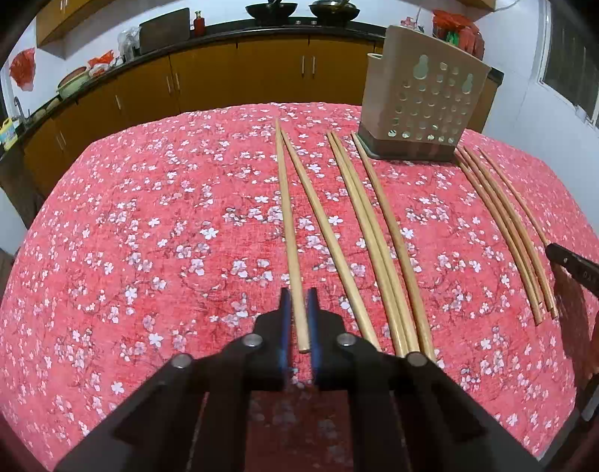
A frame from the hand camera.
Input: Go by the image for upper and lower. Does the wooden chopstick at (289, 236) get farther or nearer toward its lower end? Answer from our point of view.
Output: nearer
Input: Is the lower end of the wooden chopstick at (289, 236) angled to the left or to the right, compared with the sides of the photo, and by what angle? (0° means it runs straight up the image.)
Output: to the right by 7°
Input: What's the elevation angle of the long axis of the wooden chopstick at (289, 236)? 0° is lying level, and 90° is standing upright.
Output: 1°
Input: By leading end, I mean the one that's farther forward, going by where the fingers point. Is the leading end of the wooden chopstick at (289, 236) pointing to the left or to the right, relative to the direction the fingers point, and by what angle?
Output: to the left by 8°
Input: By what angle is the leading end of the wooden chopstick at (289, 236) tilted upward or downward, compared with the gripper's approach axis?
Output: upward by 37°
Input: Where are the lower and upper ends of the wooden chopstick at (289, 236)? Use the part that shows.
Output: (304, 352) and (276, 119)
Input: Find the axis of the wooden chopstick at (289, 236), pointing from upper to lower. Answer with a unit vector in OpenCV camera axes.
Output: (0.12, 0.77, -0.62)
